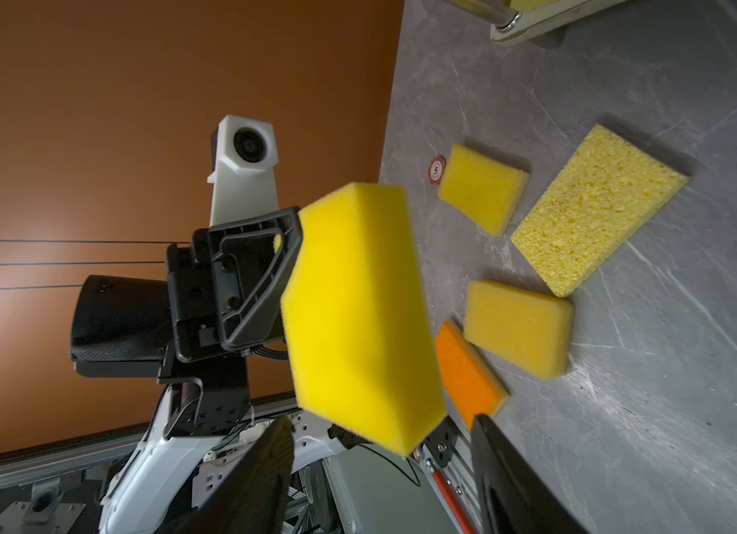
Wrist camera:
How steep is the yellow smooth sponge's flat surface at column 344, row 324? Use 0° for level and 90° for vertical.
18 degrees
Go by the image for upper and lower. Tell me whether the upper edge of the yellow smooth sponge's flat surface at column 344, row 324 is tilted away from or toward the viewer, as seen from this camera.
toward
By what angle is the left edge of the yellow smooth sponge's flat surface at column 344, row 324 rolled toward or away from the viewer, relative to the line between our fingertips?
away by 44 degrees
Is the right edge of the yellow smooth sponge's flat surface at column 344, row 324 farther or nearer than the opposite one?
nearer
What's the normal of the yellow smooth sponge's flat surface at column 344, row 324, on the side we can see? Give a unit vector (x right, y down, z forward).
[-0.72, 0.14, -0.68]
